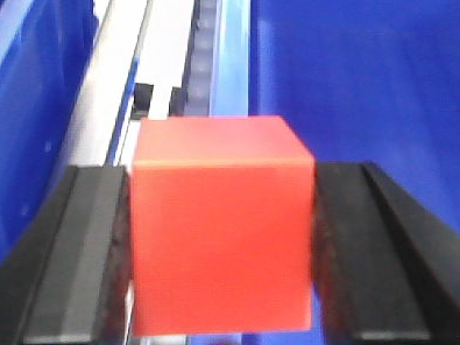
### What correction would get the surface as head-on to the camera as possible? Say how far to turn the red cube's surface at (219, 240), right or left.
Turn it 6° left.

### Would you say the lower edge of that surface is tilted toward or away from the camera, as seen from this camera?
Away from the camera.

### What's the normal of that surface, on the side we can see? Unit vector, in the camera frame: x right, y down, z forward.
[0.10, 0.47, -0.88]

